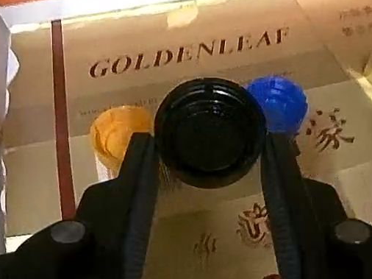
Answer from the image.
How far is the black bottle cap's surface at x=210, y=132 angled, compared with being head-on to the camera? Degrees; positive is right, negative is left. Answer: 5
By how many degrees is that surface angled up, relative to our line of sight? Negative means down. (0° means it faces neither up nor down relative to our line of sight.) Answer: 6
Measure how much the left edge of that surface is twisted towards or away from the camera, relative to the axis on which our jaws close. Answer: 5° towards the camera
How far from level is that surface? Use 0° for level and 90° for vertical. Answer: 26°
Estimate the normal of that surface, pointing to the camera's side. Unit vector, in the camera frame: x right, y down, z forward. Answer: x=0.04, y=-0.09, z=-0.99
